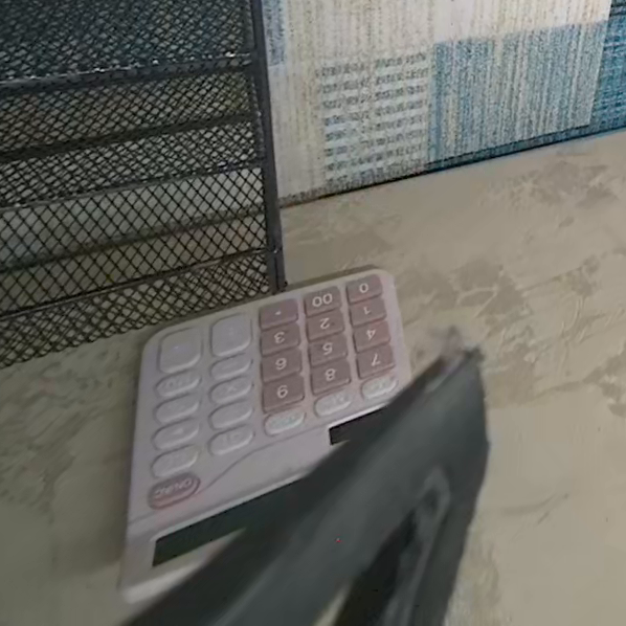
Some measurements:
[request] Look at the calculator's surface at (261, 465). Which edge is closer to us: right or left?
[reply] Right
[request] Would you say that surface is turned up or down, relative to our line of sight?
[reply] Up
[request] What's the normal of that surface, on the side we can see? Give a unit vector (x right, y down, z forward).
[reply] (-0.10, -0.66, -0.74)
